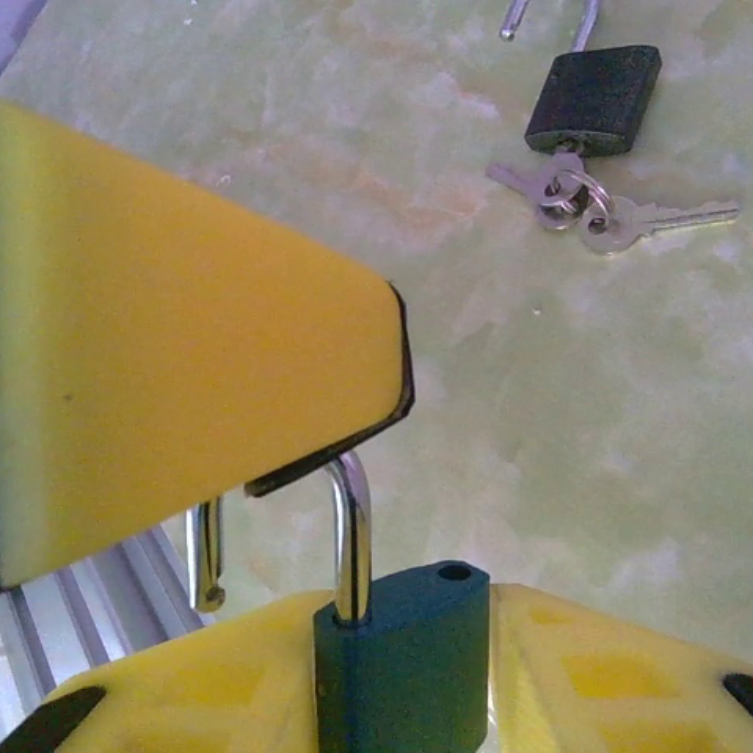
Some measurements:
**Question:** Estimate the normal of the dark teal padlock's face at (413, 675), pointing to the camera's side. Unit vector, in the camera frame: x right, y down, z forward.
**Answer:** [0.50, 0.04, -0.86]

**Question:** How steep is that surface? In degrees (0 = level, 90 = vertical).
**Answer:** 65°

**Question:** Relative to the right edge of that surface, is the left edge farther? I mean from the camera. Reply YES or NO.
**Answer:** NO

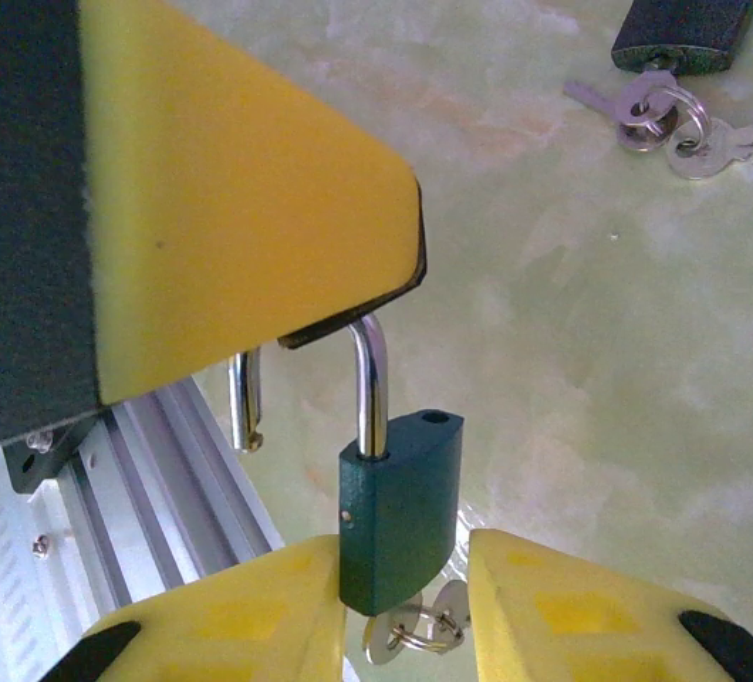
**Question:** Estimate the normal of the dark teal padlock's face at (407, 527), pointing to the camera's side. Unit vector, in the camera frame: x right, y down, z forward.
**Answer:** [0.65, 0.17, -0.74]

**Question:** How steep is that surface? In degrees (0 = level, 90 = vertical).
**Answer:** 78°

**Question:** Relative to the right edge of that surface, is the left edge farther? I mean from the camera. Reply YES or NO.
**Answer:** NO

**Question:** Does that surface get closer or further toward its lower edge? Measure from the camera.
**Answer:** Further

